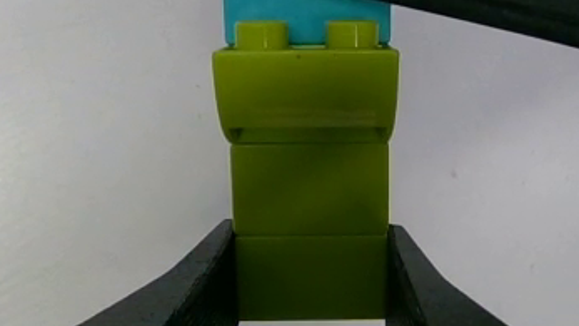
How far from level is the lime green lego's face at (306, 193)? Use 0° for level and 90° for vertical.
27°

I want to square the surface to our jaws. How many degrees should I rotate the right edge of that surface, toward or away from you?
turn it 4° toward me

